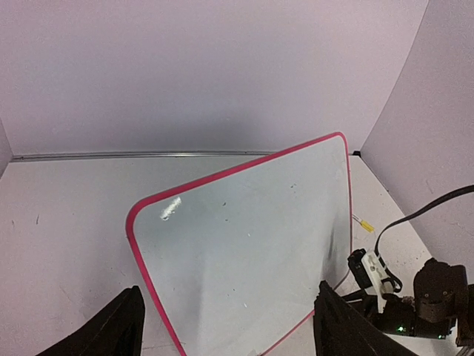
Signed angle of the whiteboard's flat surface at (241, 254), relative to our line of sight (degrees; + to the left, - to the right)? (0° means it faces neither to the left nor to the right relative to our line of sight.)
-37
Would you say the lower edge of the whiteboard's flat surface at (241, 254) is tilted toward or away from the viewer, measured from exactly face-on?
Away
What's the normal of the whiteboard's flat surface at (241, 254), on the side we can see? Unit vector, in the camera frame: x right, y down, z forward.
[0.55, 0.11, -0.83]
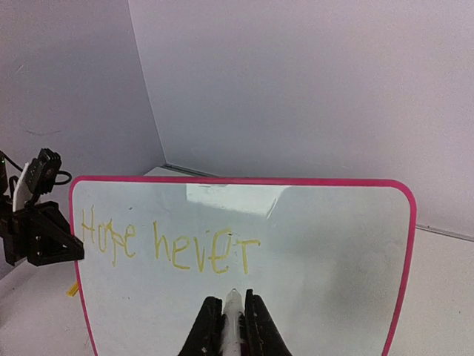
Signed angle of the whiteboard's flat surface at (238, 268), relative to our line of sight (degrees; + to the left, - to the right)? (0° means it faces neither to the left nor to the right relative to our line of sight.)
16
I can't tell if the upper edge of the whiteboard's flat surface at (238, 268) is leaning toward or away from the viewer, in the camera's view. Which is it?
Toward
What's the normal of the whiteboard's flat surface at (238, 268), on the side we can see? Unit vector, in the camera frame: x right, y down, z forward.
[-0.26, 0.07, -0.96]
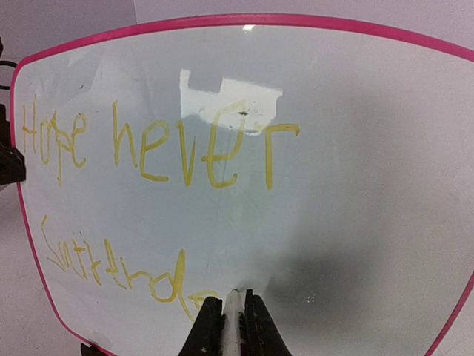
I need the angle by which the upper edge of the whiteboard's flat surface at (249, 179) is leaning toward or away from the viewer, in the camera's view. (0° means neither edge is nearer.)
15 deg toward
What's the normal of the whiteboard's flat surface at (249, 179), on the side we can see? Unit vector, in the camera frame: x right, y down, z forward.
[-0.22, 0.24, -0.94]
